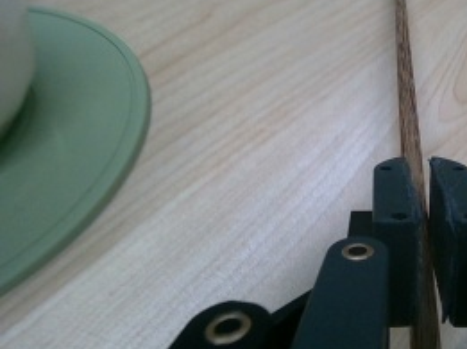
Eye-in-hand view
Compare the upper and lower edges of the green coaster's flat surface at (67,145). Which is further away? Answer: Upper
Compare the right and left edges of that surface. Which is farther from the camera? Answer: Left
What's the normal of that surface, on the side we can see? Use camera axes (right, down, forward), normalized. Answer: (-0.20, -0.56, -0.80)
